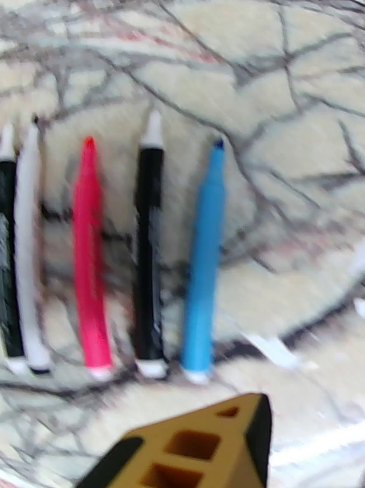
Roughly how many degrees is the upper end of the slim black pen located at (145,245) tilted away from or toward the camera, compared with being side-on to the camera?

5 deg away

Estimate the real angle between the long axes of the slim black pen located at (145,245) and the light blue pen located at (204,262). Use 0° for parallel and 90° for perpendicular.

7 deg

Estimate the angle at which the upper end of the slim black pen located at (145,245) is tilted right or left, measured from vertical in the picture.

1 deg right

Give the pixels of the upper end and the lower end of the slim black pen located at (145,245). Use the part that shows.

(157,111) and (151,378)

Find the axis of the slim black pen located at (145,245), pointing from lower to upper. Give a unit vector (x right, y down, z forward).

(0.03, -1.00, 0.08)

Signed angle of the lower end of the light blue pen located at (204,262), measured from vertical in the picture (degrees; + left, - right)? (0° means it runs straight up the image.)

6

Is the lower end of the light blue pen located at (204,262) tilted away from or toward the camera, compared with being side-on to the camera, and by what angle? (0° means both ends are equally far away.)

4 deg toward

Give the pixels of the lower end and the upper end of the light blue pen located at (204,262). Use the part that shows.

(196,383) and (222,140)

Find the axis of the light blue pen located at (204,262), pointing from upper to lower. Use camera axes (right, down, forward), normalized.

(-0.14, 0.98, -0.11)

